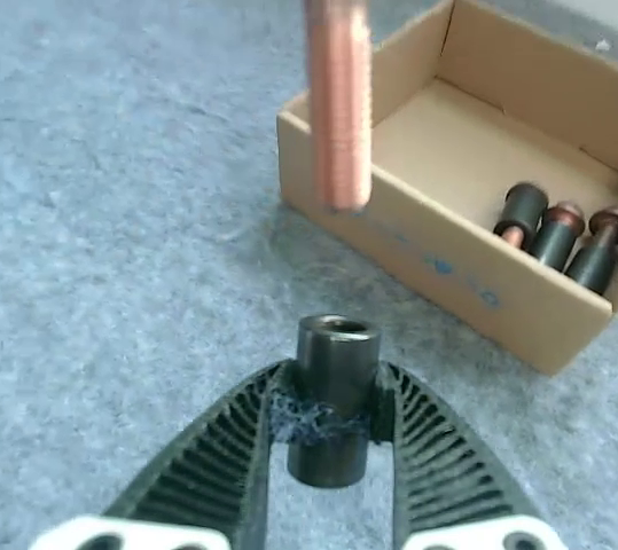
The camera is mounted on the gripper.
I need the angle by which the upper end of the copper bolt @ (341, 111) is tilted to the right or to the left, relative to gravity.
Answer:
7 degrees to the left
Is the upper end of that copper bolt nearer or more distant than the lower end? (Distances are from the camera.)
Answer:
nearer
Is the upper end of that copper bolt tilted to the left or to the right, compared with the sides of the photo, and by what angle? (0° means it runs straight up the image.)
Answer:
2 degrees to the left
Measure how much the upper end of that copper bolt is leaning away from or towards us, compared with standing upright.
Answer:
25 degrees away from us
